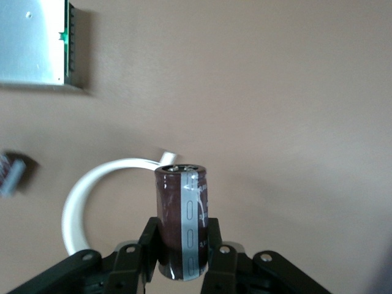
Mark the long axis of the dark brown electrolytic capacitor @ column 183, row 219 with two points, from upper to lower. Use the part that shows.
column 181, row 164 and column 185, row 280
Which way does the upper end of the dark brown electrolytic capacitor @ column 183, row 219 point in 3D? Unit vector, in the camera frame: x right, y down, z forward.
x=-0.03, y=-0.99, z=-0.10
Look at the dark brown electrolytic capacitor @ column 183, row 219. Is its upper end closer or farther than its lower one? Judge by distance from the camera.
closer
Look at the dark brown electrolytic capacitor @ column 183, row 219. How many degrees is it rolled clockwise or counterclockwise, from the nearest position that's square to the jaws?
0°
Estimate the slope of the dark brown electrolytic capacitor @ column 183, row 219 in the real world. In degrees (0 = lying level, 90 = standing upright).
1°
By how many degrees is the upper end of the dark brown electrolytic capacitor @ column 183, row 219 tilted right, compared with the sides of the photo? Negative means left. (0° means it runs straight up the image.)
-2
